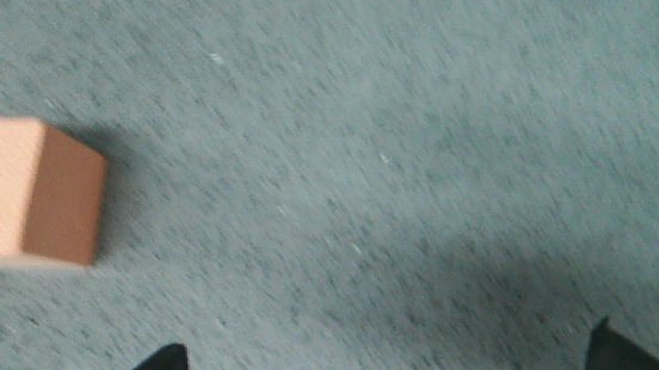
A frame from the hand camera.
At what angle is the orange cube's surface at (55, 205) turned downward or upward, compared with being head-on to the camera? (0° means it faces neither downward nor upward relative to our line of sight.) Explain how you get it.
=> Normal (right, down, forward): (0.99, 0.03, -0.12)
Result: Down by 4°.
